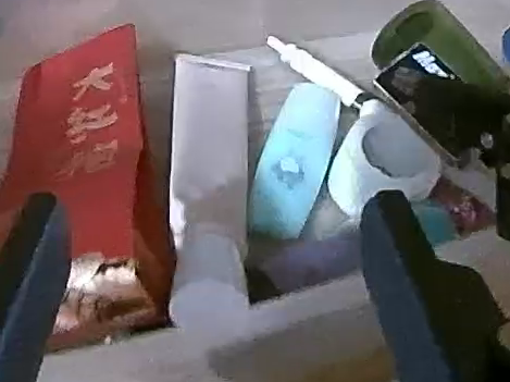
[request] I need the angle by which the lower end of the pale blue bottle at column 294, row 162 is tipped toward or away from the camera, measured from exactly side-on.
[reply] 39 degrees toward.
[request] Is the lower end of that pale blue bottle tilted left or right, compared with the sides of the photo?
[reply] Left.
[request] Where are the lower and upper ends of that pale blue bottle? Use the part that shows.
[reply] column 270, row 239 and column 317, row 85
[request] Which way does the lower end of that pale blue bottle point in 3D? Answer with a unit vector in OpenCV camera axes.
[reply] [-0.27, 0.77, -0.57]
